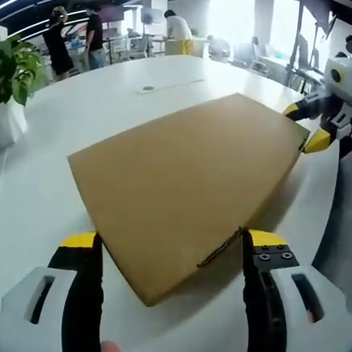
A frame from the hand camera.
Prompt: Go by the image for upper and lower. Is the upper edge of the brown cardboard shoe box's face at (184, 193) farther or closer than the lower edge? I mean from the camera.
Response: Farther.

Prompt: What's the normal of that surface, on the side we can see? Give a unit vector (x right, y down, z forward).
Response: [0.03, -0.67, -0.74]

